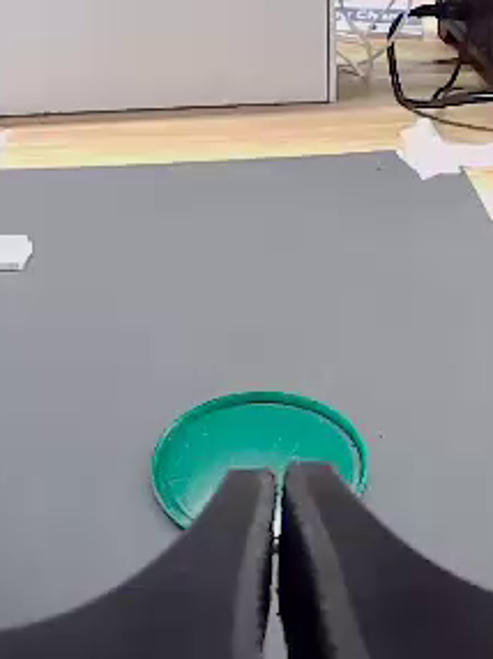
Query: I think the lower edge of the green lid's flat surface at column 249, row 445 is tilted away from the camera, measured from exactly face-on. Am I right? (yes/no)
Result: no
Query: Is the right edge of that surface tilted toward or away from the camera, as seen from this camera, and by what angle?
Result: toward by 6 degrees
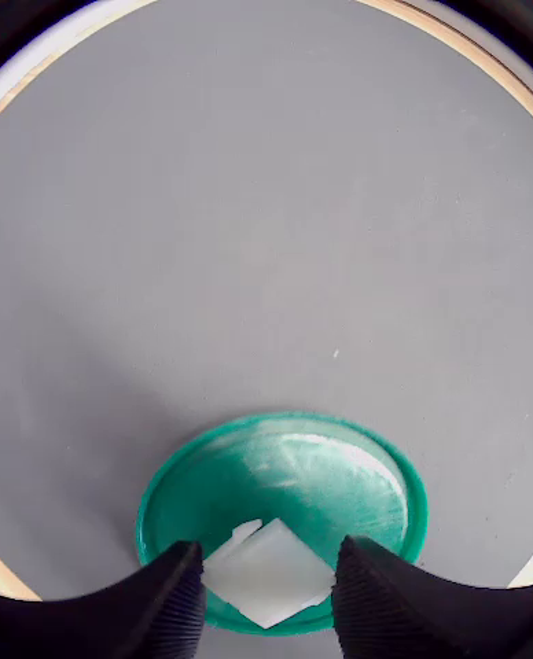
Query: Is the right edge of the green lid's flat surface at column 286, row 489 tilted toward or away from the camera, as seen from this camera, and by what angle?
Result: away by 5 degrees
